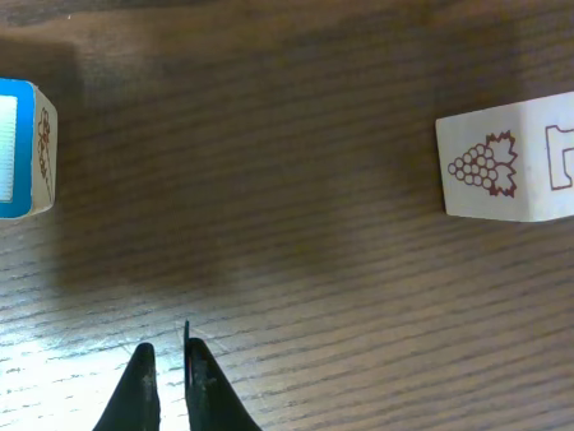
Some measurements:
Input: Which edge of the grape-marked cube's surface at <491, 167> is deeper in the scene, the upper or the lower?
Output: lower
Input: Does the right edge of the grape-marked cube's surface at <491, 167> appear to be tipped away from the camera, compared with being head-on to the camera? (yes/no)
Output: no
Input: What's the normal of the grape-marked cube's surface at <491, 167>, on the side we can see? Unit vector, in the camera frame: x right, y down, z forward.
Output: (-0.93, 0.18, -0.33)
